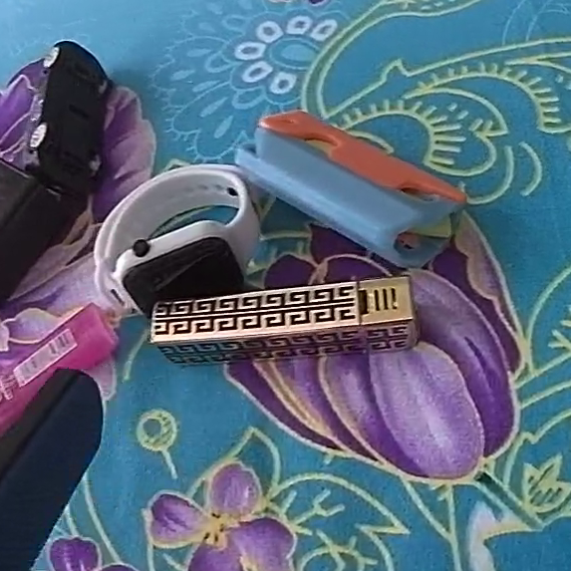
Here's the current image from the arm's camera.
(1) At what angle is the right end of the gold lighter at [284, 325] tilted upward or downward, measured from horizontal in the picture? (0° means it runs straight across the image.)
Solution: up by 4 deg
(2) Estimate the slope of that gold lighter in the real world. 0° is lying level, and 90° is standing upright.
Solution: 2 deg
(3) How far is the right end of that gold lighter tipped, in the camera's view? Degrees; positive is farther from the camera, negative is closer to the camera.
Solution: -12
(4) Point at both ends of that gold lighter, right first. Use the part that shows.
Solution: [416, 313] and [151, 333]
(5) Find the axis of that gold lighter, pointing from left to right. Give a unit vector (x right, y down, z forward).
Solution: (0.98, -0.09, -0.19)
